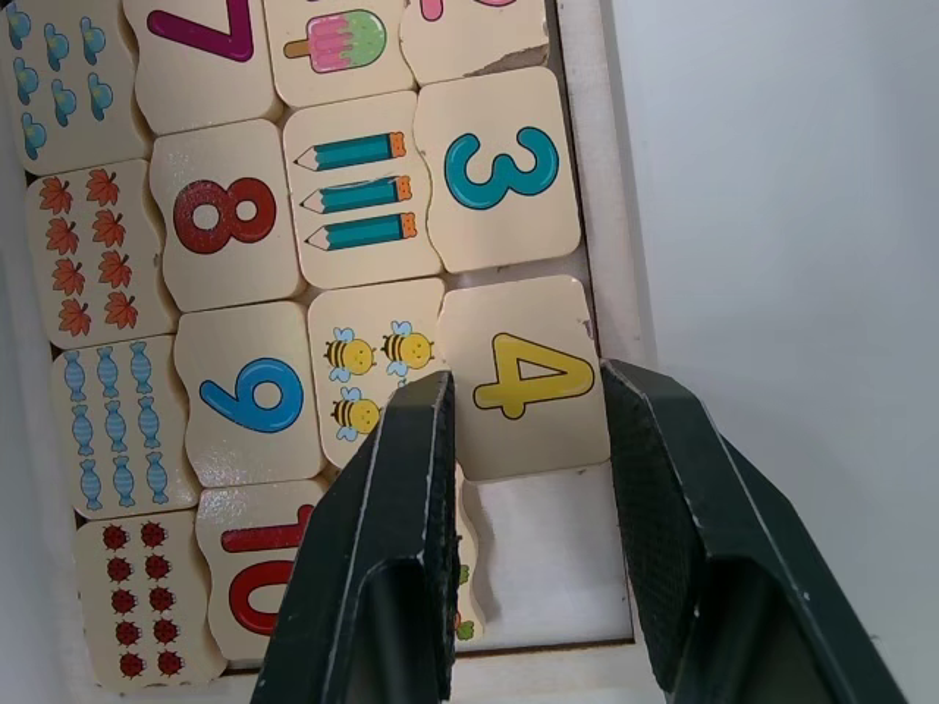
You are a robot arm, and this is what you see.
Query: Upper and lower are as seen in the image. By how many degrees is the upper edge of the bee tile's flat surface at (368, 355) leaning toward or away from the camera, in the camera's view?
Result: 3 degrees toward
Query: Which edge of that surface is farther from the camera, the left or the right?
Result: left
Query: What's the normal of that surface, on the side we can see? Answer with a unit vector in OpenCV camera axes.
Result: x=-0.09, y=0.04, z=-0.99
